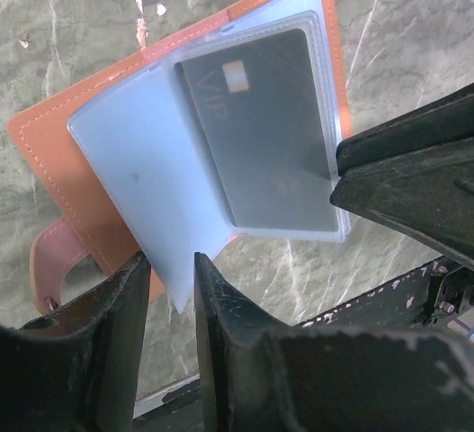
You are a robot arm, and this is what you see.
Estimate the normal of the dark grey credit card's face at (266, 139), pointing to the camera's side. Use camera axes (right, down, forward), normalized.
[-0.51, 0.56, -0.65]
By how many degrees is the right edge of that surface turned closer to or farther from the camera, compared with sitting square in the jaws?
closer by 36 degrees
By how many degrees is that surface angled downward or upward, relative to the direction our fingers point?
up by 6 degrees
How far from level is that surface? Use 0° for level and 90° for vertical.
69 degrees
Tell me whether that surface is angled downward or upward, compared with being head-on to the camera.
down
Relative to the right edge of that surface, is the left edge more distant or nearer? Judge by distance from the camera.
more distant
